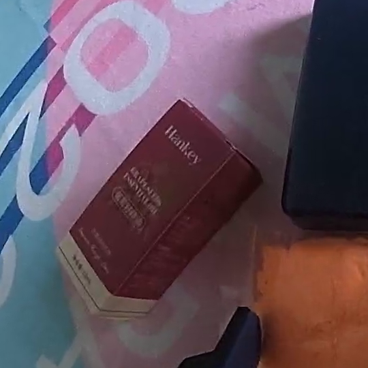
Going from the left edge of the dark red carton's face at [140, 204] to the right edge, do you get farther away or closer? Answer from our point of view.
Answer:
Closer
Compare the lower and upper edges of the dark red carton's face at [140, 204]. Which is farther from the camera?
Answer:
The upper edge
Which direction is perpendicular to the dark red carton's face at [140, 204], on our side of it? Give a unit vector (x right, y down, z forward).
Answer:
x=-0.43, y=-0.27, z=-0.86
